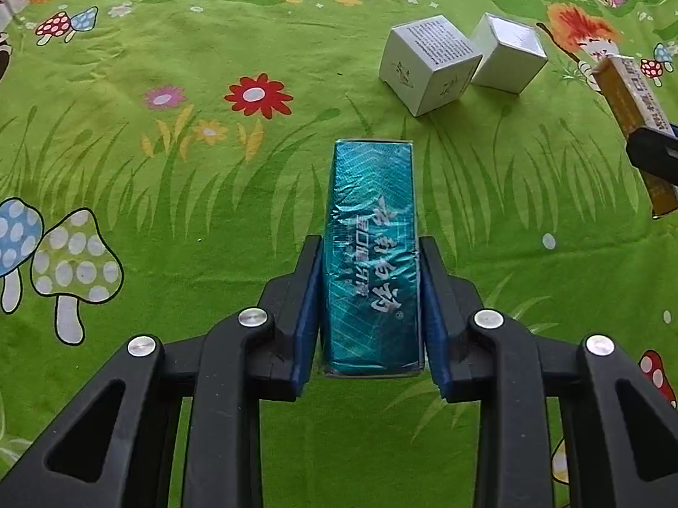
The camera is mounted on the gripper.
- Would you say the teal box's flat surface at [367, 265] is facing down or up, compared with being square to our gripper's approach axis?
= up
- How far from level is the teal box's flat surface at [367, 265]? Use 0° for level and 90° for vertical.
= 11°
